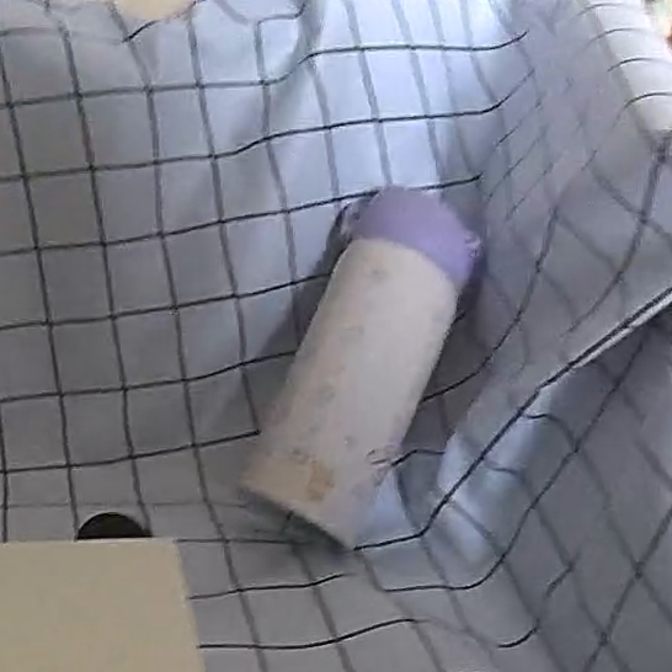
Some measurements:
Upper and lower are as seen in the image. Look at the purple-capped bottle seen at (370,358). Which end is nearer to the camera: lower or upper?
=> lower
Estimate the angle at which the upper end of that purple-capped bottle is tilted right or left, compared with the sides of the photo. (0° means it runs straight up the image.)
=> 24 degrees right
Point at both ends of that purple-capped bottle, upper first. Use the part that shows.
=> (437,195) and (295,521)
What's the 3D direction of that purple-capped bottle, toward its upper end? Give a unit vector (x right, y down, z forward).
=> x=0.40, y=-0.83, z=0.37
